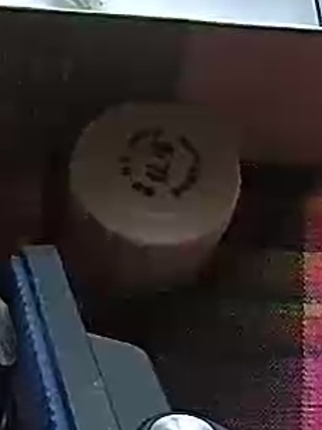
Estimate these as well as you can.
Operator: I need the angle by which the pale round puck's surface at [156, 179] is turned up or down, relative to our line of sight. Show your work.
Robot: Normal (right, down, forward): (0.16, -0.48, -0.86)
Result: 32° up
